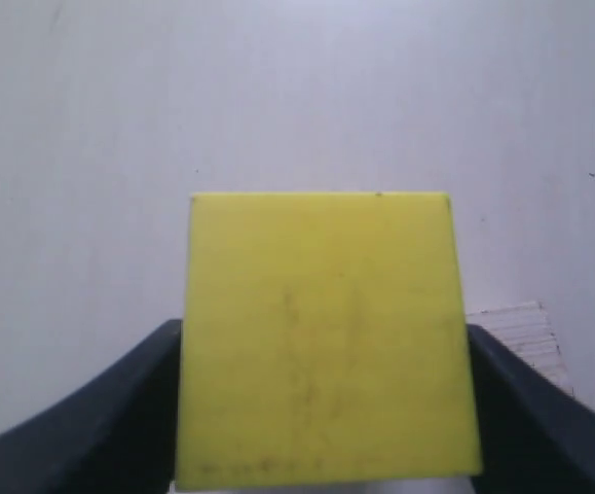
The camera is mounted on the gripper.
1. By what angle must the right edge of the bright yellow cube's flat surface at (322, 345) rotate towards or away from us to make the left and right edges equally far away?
Turn it 6 degrees towards us.
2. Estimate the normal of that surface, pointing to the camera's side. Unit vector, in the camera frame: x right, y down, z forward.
[0.06, -0.24, -0.97]
